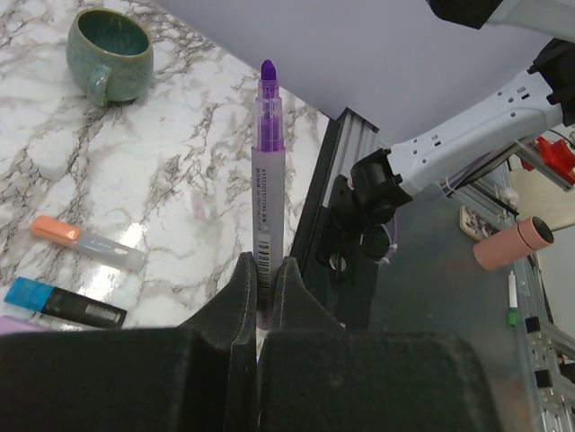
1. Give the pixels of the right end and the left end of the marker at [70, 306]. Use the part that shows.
[122, 322] and [10, 288]
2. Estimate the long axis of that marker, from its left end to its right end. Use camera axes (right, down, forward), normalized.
[0.85, 0.41, 0.33]
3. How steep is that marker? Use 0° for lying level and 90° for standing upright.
3 degrees
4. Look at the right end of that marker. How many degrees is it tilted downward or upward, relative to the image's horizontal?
Down by 17 degrees
